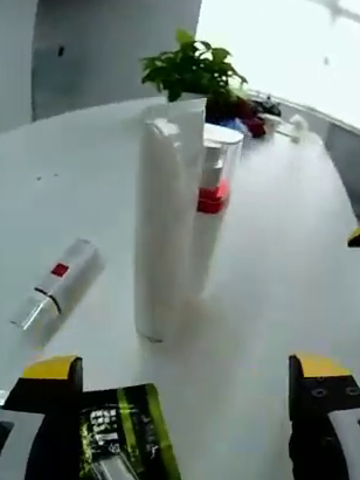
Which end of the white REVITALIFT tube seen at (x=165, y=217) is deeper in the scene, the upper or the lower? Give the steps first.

Ends: upper (x=179, y=96); lower (x=154, y=340)
Axis, lower to upper (right, down, forward): (0.12, -0.78, -0.61)
Result: the lower end

